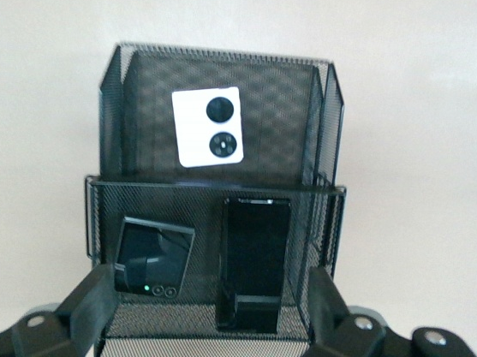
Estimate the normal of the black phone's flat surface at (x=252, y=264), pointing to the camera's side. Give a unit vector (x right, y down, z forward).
(0.07, 0.28, -0.96)

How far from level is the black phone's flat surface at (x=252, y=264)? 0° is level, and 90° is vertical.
1 degree

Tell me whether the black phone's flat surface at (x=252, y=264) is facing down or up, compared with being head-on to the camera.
Down

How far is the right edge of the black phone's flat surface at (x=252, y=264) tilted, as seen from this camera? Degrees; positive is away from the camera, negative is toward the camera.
7

